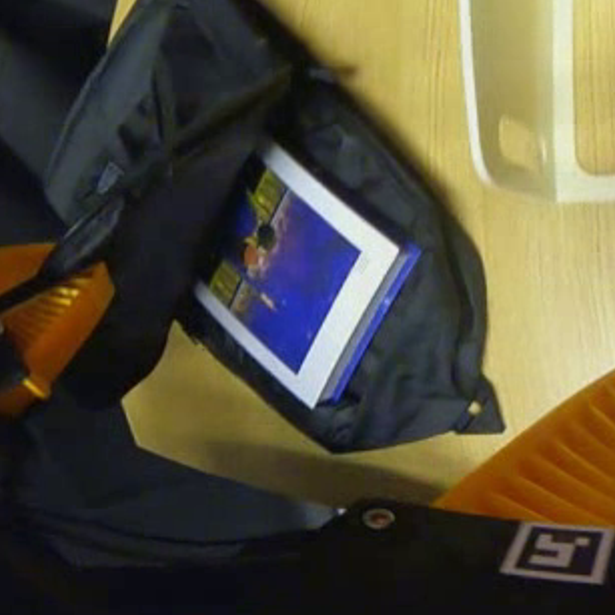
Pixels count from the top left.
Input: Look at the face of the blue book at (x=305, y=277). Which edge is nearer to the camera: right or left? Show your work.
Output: Normal (right, down, forward): [-0.62, 0.19, -0.76]
Result: The right edge
